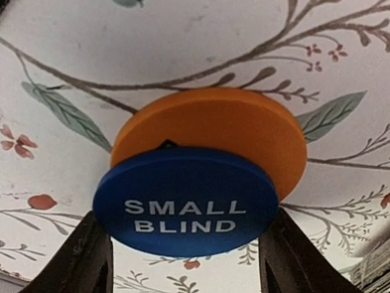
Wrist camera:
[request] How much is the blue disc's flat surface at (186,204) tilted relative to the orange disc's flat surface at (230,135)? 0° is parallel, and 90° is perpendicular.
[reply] 1 deg
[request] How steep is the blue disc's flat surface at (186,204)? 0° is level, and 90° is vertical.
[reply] 2 deg
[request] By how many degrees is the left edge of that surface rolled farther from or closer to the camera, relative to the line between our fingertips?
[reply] 0 deg
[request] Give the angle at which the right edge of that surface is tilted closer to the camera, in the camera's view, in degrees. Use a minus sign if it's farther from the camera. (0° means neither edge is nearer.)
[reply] -1
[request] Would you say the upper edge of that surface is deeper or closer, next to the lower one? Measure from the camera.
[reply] Closer
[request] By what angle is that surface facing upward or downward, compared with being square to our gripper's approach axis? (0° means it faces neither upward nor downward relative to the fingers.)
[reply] 2 deg down
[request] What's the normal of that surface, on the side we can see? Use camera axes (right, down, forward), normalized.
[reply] (0.03, 0.68, -0.73)
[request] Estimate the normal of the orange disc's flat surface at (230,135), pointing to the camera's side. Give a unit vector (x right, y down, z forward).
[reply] (0.04, 0.67, -0.74)
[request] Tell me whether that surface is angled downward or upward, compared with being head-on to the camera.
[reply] Down
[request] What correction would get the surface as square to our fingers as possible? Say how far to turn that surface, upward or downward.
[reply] Turn it 1 deg up
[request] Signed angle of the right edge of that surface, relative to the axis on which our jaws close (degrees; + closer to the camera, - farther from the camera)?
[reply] 0
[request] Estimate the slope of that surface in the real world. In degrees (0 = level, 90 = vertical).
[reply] 3 deg
